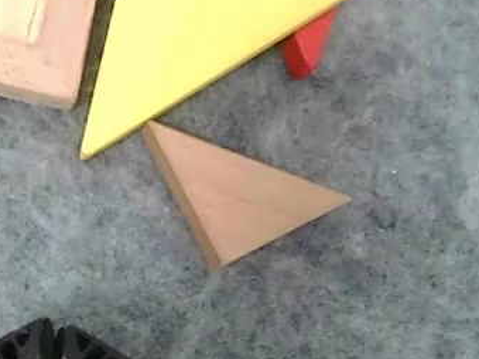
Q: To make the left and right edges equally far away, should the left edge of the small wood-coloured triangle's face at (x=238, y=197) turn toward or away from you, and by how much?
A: Turn it away from me by 23°
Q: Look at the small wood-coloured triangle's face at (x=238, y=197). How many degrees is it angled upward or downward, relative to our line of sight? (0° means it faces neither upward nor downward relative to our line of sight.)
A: Upward by 11°
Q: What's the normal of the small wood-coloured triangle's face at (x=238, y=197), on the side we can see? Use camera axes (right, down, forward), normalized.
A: [0.39, -0.19, -0.90]
